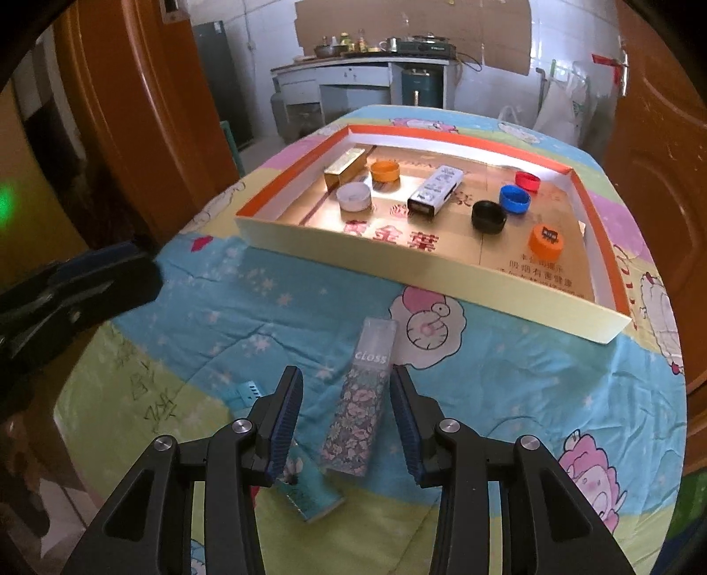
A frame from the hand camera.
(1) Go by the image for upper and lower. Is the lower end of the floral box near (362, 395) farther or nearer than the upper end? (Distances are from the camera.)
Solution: nearer
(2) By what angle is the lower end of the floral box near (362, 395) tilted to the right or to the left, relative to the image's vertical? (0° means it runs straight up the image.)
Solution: 15° to the left
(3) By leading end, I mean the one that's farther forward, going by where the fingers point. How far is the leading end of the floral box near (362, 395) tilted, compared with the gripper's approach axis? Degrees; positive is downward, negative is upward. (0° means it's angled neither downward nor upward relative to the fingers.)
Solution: -39
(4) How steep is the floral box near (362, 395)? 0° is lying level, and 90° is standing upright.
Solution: 1°
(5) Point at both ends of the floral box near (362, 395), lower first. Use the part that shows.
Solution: (339, 472) and (382, 317)
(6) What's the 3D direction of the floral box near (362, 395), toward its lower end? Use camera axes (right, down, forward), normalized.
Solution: x=-0.26, y=0.74, z=-0.62
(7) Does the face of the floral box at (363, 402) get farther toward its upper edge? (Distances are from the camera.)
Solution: yes
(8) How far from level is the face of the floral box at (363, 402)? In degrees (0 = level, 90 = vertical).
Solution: 4°
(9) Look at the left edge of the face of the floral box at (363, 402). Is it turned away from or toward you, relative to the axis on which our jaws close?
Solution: away from me
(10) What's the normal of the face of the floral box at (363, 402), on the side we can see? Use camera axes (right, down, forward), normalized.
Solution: x=-0.14, y=-0.67, z=-0.73
